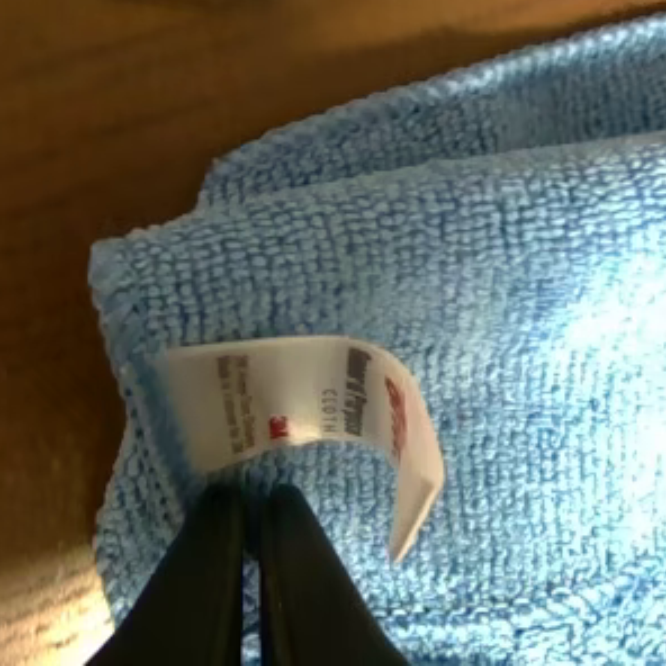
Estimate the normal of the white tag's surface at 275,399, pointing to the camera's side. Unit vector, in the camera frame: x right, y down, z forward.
[0.23, 0.22, -0.95]
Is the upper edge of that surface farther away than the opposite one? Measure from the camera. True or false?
false
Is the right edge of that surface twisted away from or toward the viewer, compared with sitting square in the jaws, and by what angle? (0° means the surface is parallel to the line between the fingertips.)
away by 7°
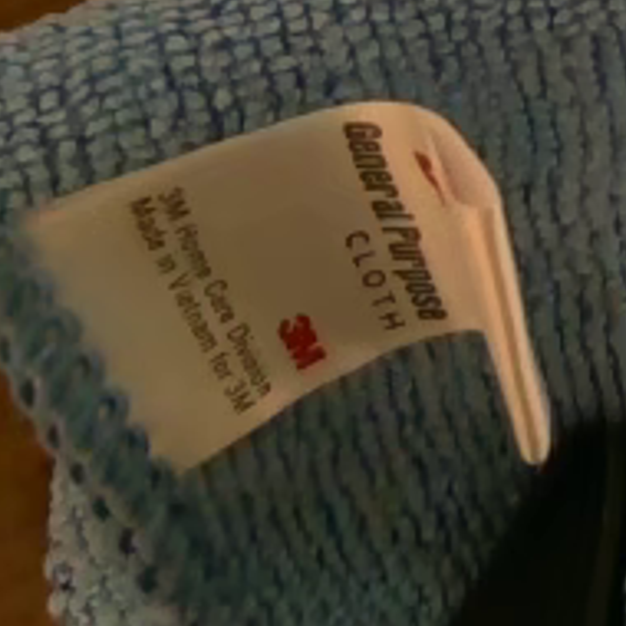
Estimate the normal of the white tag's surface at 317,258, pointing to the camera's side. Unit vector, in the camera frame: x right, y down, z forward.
[-0.07, 0.48, -0.87]
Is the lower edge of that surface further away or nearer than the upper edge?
further away
